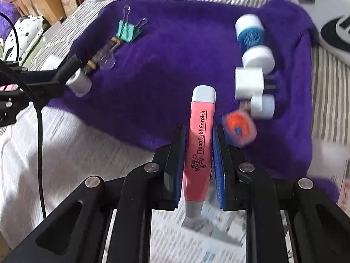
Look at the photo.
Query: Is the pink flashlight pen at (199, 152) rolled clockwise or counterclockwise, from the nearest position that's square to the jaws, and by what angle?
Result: clockwise by 7 deg
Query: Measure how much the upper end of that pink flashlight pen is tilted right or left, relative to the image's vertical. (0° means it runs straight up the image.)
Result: right by 5 deg
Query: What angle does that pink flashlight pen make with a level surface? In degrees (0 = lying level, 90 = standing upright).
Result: 6 deg
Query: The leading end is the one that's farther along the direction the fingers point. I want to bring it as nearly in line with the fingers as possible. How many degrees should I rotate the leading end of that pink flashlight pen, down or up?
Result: turn it down by 47 deg
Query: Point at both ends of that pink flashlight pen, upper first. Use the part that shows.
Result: (205, 85) and (192, 218)
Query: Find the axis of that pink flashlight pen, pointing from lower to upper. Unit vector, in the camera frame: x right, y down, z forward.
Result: x=0.13, y=-0.97, z=0.21
